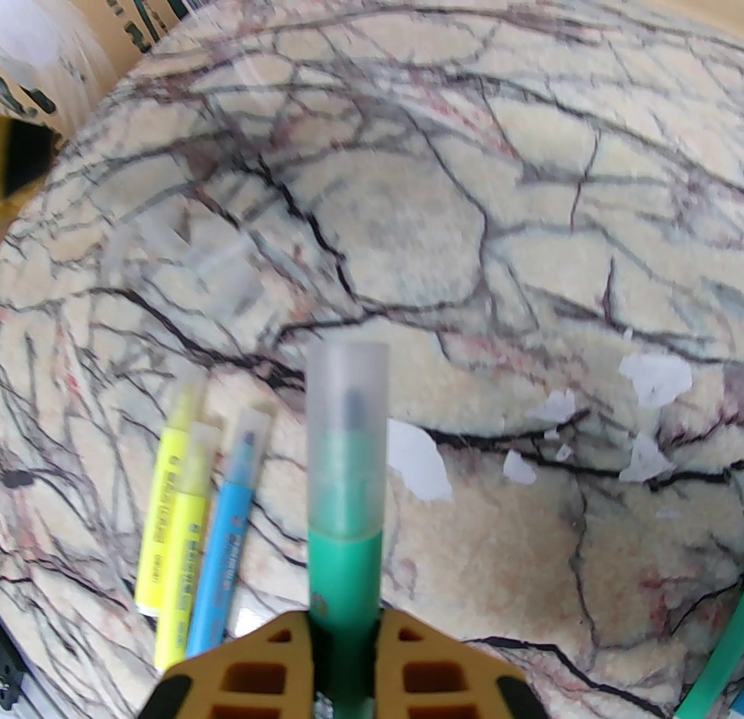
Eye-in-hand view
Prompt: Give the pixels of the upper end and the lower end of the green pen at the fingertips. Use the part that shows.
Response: (349,343) and (343,718)

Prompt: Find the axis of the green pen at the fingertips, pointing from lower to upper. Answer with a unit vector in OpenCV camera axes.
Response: (0.01, -1.00, 0.08)

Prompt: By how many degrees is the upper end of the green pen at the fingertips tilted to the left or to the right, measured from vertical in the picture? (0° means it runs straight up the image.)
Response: Right by 1 degree.

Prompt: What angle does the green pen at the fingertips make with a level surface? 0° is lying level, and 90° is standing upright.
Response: 16 degrees.

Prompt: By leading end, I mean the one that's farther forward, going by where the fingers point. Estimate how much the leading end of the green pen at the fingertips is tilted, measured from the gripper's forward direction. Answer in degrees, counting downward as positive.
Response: -59

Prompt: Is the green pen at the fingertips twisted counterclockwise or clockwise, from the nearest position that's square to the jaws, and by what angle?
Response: CW by 2 degrees.

